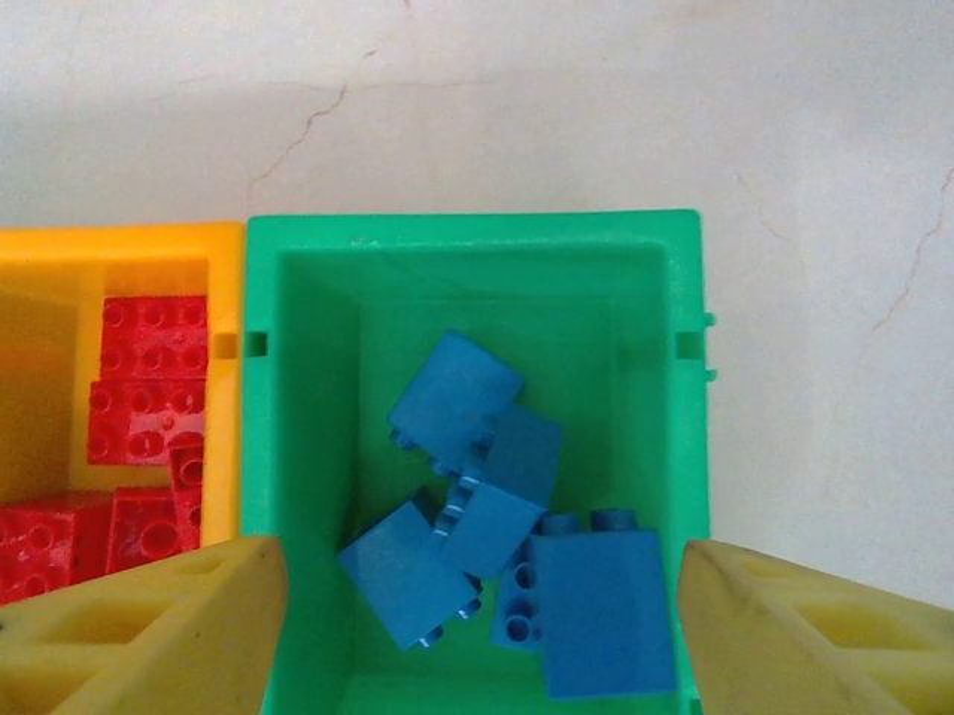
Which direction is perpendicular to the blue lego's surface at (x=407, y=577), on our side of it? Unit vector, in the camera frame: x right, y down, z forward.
x=-0.08, y=-0.06, z=-0.99
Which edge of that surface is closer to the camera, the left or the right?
right
